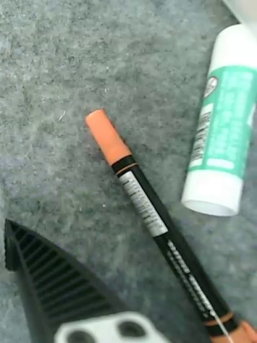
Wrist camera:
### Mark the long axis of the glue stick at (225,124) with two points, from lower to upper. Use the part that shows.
(208,214) and (242,24)

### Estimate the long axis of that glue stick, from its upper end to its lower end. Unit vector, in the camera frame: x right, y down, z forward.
(-0.21, 0.95, -0.23)

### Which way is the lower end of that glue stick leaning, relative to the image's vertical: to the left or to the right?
left

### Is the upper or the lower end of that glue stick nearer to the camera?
lower

